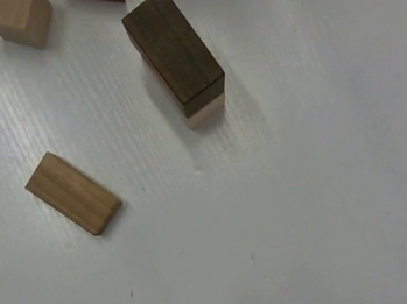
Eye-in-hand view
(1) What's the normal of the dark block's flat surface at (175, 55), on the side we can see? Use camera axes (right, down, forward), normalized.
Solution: x=-0.07, y=-0.15, z=-0.99
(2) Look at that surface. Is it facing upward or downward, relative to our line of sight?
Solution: Upward
